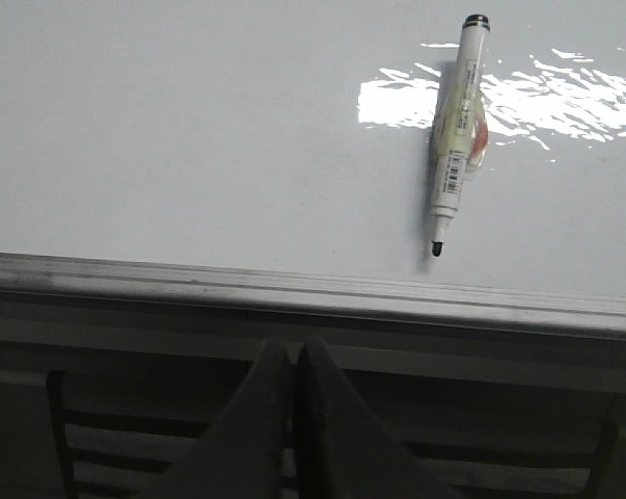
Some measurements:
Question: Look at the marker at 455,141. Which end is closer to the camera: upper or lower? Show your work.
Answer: Ends: upper 477,14; lower 436,256
Axis, lower to upper (right, down, forward): (0.19, -0.98, 0.08)
Result: lower

